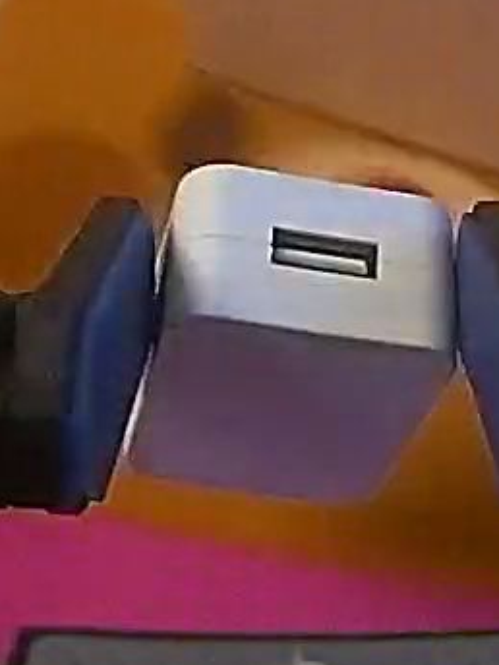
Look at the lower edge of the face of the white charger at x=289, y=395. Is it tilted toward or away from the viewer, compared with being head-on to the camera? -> Away
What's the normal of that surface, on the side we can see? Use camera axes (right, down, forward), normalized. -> (-0.15, 0.81, -0.56)
